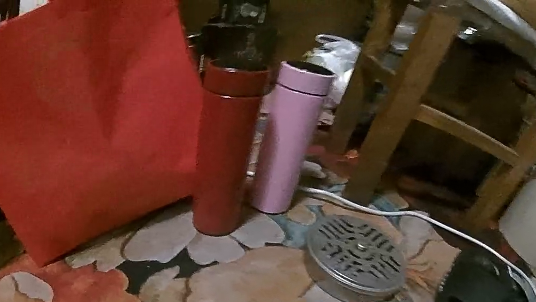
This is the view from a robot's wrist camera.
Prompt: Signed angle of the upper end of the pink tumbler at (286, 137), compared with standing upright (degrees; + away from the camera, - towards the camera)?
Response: 0

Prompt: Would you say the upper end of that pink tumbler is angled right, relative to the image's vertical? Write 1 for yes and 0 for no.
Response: 1

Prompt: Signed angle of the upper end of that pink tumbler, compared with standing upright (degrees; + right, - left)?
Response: 1

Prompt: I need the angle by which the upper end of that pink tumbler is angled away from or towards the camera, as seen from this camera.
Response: Towards by 26 degrees.

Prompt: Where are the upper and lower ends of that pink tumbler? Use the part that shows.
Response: (310, 63) and (265, 213)

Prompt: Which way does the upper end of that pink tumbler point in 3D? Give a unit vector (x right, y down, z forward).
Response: x=0.20, y=-0.86, z=-0.46

